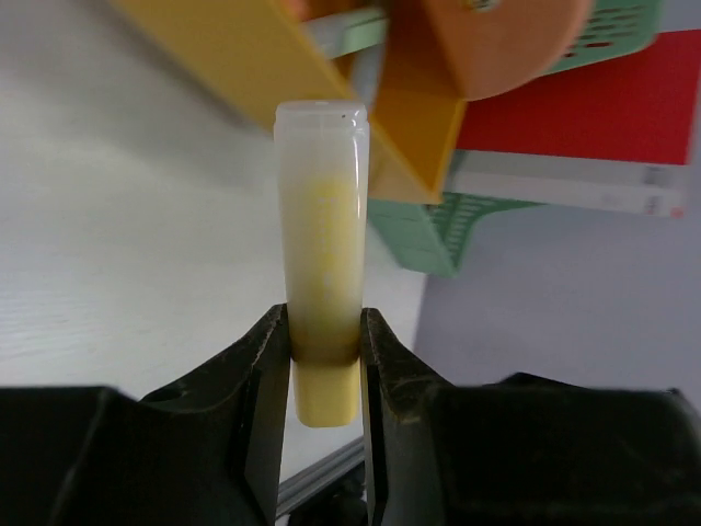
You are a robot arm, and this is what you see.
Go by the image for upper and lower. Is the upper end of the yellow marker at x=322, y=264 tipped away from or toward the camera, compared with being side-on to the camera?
Toward the camera
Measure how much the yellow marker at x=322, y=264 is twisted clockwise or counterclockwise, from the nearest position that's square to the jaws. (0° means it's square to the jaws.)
0°
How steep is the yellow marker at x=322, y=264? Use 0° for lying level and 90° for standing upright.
3°
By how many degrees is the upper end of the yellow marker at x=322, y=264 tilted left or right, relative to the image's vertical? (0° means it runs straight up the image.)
2° left
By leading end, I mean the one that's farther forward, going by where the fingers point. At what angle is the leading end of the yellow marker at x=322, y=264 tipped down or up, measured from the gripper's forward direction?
65° up
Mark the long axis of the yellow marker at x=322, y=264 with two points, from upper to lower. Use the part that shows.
x=318, y=101 and x=327, y=427
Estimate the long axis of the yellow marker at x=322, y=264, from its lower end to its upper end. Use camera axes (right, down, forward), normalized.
x=0.00, y=-0.91, z=-0.42
